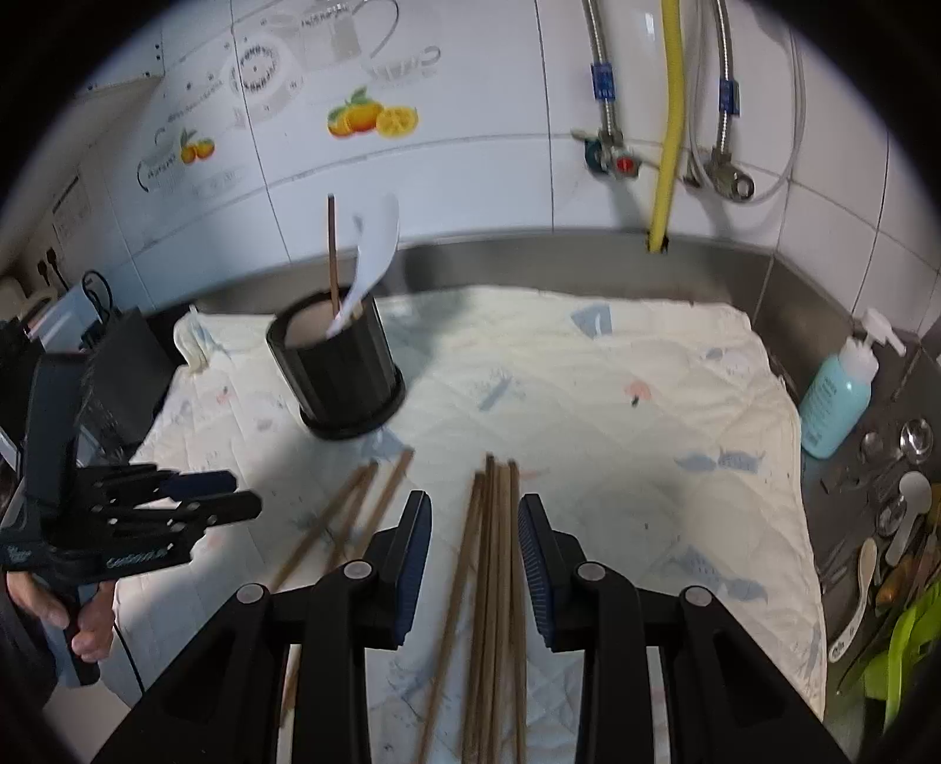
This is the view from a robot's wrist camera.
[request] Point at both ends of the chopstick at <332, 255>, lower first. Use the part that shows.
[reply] <336, 316> and <331, 194>
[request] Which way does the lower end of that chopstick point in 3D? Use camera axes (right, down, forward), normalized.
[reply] (0.13, 0.99, -0.01)
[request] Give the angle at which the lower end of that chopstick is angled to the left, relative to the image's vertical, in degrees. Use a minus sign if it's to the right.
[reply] -2
